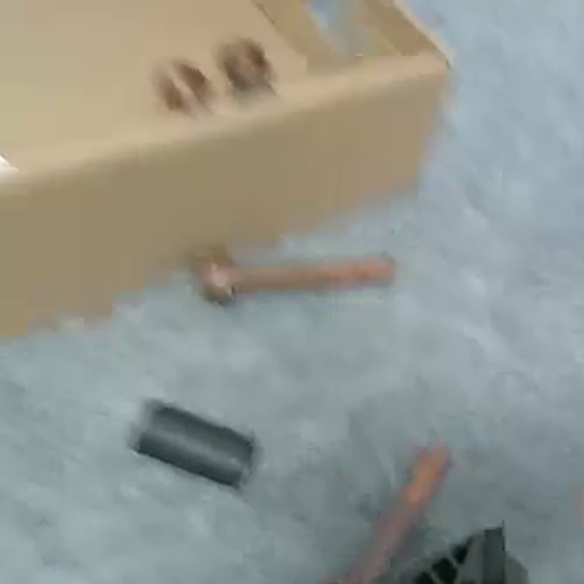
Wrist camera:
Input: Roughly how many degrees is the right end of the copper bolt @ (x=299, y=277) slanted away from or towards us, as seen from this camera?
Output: away by 18 degrees
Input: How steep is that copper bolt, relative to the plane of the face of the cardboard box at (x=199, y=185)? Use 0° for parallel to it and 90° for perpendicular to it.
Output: 17 degrees
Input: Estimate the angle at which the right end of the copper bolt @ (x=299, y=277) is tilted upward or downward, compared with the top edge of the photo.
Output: up by 3 degrees
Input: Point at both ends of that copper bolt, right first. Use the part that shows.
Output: (x=395, y=272) and (x=196, y=281)
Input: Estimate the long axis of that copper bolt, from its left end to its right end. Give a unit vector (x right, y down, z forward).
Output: (0.95, -0.08, 0.29)
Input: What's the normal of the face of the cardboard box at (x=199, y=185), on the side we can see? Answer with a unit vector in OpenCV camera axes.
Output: (0.51, 0.70, -0.50)
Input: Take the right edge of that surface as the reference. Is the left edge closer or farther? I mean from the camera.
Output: closer
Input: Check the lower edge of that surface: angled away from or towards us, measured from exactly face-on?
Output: away
